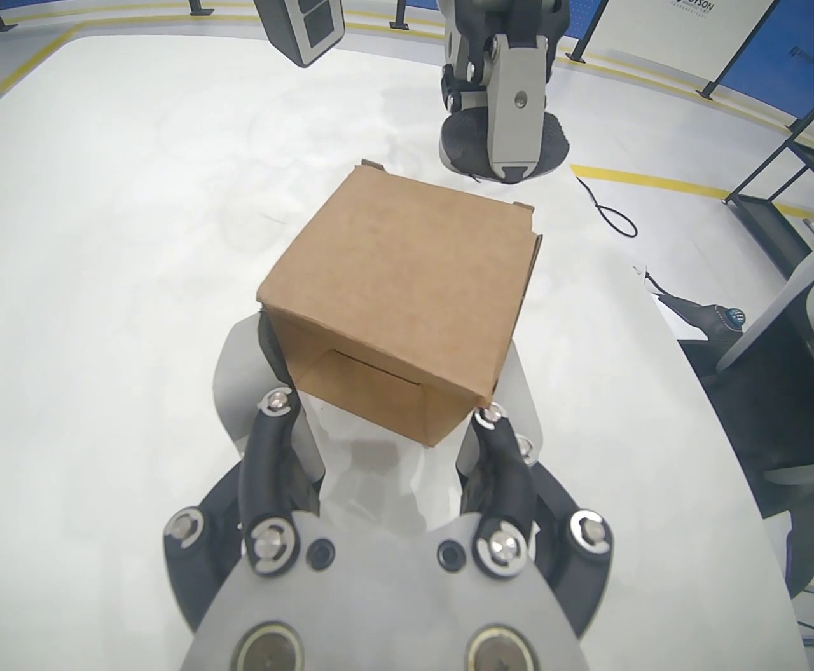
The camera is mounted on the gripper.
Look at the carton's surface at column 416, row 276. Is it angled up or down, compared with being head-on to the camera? Up
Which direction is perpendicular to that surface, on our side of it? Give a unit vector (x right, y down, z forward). x=0.11, y=-0.47, z=-0.88
